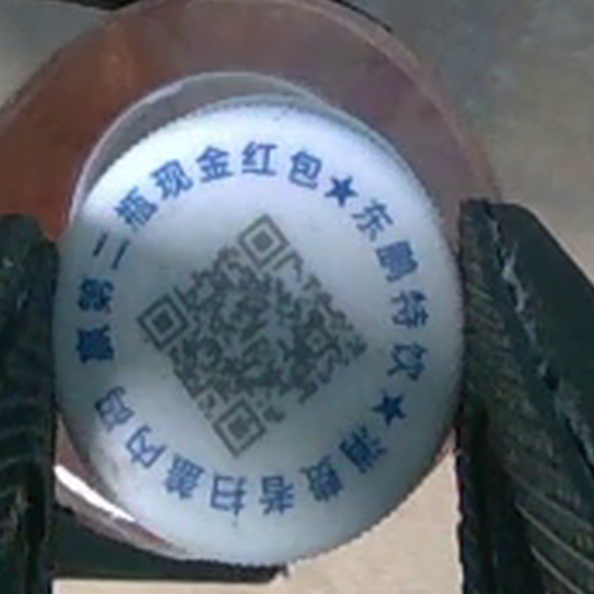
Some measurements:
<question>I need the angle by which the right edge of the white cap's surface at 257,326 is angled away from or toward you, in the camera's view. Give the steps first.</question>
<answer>Normal (right, down, forward): [0.06, 0.16, -0.99]
Result: 2° away</answer>
